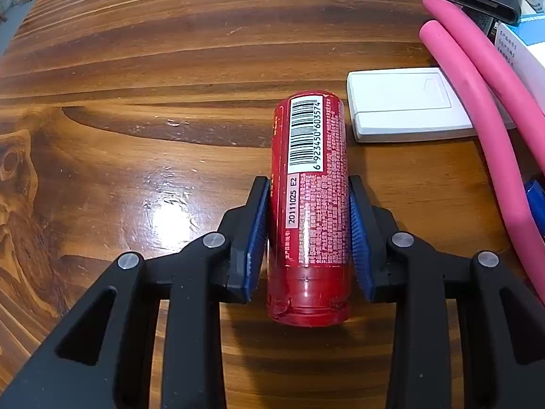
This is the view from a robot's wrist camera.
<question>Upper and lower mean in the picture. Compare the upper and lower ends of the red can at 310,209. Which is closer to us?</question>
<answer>The lower end.</answer>
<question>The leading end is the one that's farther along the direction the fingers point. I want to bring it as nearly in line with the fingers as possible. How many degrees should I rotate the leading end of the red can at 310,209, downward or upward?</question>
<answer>Turn it 46 degrees downward.</answer>
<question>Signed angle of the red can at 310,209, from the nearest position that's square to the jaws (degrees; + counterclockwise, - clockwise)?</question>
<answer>0</answer>
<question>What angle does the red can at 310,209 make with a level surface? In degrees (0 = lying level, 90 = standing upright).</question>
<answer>1 degree.</answer>
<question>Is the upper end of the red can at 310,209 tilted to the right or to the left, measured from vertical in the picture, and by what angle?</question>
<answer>0 degrees.</answer>
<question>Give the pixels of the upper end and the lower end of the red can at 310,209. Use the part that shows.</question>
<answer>309,91 and 309,326</answer>
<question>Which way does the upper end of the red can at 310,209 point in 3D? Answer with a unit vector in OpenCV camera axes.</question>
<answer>(0.04, -0.98, 0.17)</answer>
